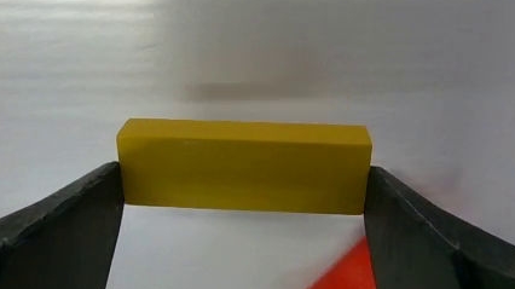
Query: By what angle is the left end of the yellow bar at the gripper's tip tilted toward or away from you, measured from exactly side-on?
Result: 6 deg away
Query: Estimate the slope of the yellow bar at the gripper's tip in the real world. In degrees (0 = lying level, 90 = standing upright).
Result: 5 deg
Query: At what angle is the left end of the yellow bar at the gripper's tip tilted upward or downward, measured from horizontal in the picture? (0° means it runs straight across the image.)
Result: 1 deg up
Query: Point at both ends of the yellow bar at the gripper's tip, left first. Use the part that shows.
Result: (116, 165) and (371, 170)
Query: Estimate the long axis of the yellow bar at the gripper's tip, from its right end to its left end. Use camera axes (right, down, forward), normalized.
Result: (-1.00, -0.01, 0.08)
